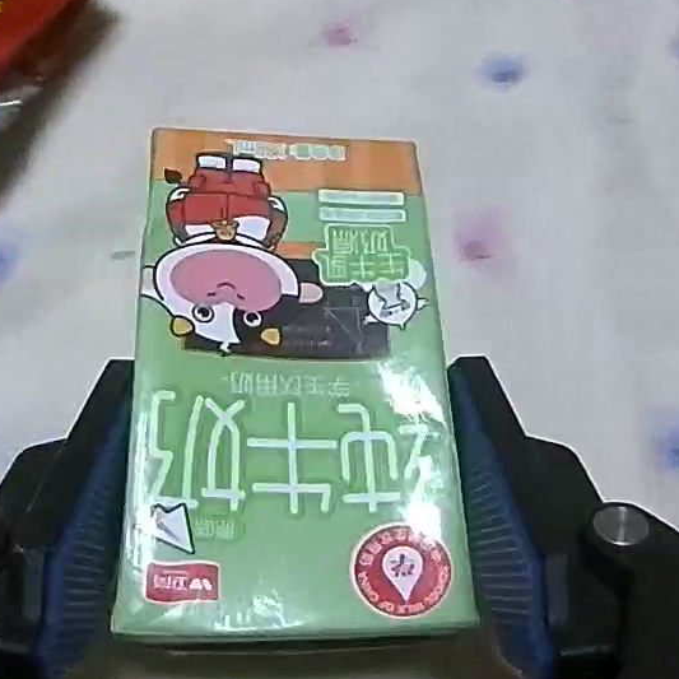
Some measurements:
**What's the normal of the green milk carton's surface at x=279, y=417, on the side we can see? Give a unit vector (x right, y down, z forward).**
[0.15, -0.46, -0.88]

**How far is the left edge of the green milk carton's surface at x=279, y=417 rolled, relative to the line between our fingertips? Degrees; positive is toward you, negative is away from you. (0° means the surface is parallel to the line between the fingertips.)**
5

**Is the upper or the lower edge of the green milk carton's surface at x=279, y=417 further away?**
the upper edge

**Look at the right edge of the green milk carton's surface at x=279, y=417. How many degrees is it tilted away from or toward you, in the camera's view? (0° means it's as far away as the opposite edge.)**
5 degrees away from me

